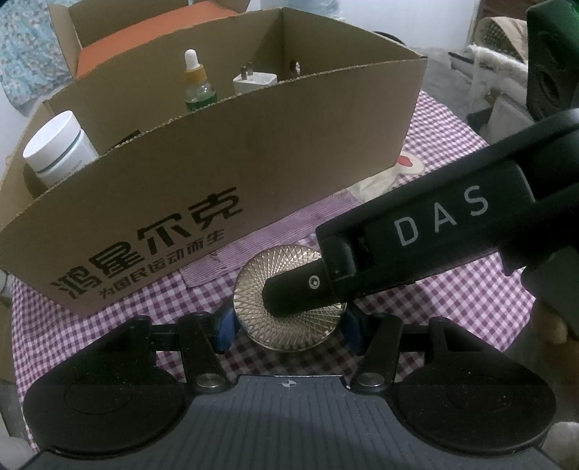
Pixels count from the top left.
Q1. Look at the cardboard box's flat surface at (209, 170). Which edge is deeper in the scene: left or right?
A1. Right

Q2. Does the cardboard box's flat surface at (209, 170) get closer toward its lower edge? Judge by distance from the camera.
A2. Nope

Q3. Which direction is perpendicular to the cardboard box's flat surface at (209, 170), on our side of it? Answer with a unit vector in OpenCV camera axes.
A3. x=0.49, y=0.73, z=-0.47

